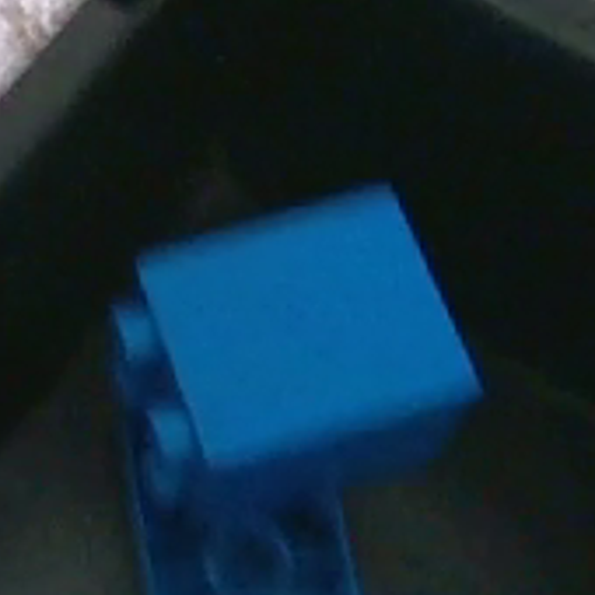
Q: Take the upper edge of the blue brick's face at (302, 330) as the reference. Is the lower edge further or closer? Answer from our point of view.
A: Closer
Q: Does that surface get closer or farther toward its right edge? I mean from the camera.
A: Farther
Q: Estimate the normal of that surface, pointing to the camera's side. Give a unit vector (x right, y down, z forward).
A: [0.13, -0.41, -0.90]
